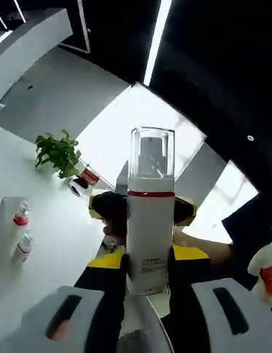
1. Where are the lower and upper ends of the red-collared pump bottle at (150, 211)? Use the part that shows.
(147, 295) and (151, 127)
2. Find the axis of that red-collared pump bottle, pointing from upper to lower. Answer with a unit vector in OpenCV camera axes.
[-0.02, 1.00, -0.05]
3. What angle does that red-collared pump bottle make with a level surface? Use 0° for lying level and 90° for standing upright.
52 degrees
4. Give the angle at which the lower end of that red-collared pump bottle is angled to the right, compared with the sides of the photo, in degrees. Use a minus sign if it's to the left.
-1
